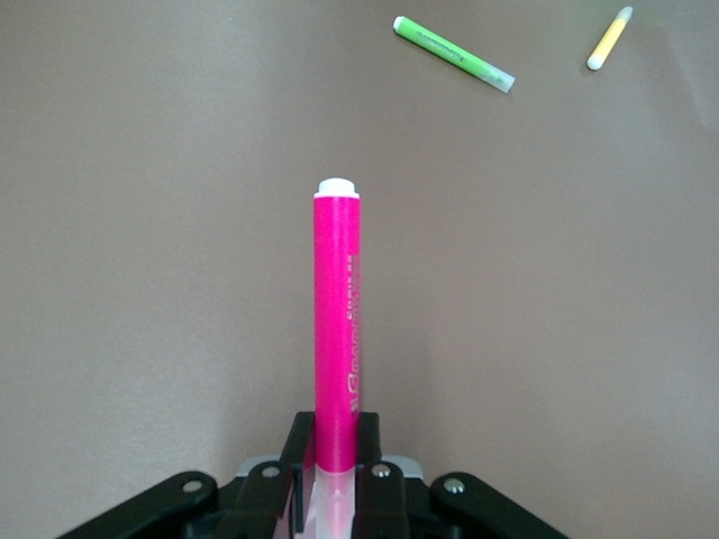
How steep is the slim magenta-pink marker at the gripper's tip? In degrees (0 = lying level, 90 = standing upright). 29°
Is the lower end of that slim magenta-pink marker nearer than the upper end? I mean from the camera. No
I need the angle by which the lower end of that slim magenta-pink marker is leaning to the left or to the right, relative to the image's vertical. Right by 1°
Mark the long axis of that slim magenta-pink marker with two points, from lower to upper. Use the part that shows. (x=339, y=473) and (x=335, y=179)
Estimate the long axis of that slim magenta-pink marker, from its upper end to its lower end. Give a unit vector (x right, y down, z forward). x=0.01, y=1.00, z=0.09
